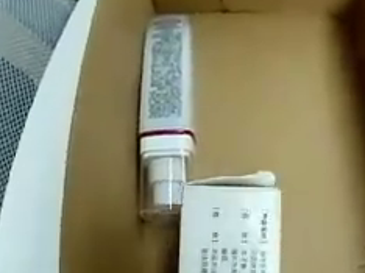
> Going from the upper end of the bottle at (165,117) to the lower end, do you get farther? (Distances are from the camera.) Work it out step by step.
Ends: lower (163,219); upper (171,15)
Axis, upper to lower (right, down, forward): (-0.01, 0.95, -0.32)
Result: no
